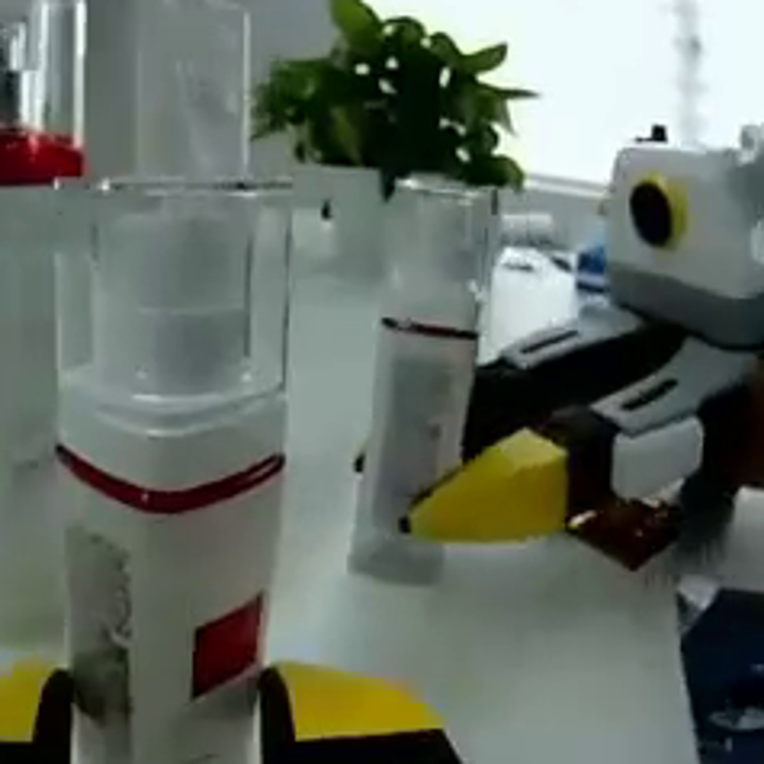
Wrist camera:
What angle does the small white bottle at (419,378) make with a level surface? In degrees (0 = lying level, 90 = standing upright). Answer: 87°
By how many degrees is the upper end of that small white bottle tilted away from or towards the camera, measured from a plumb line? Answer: 0°
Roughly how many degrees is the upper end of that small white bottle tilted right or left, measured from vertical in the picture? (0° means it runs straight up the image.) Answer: 10° right
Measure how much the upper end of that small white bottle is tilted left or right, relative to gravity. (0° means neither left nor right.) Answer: 3° right
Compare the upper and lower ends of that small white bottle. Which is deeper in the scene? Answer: lower
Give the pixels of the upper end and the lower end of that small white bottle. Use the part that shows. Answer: (447,179) and (374,575)
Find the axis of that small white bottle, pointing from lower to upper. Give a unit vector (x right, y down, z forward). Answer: (0.16, -0.94, -0.29)
